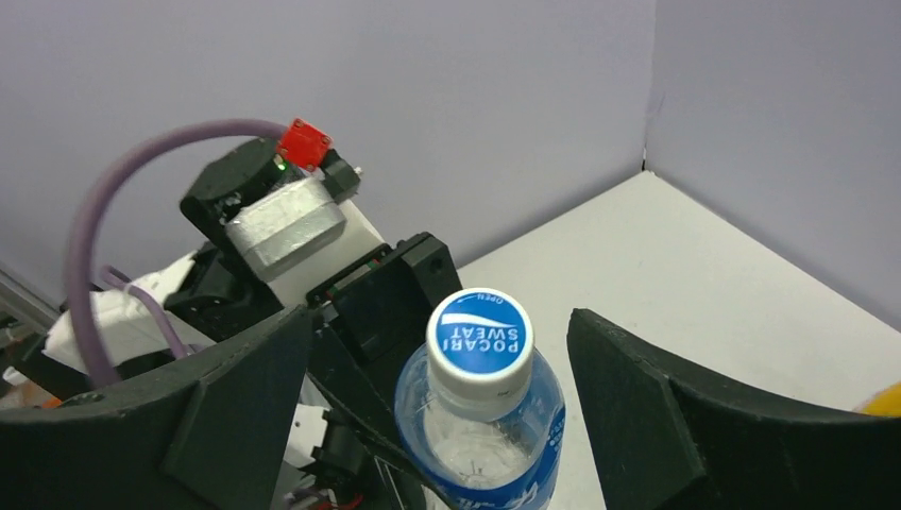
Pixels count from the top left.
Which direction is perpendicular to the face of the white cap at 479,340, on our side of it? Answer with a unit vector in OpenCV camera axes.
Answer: x=-0.04, y=-0.55, z=-0.83
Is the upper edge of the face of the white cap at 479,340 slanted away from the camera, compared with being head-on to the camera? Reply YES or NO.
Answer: YES
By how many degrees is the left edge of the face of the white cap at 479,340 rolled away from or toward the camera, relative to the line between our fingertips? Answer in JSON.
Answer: {"direction": "away", "degrees": 3}
